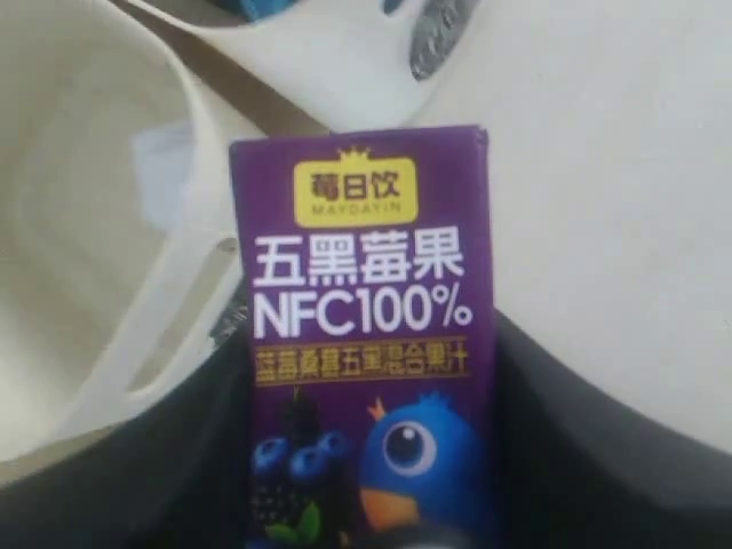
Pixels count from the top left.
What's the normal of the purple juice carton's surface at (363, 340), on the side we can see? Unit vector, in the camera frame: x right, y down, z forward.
(-0.01, -0.03, -1.00)
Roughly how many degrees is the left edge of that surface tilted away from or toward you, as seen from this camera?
Away by 1°
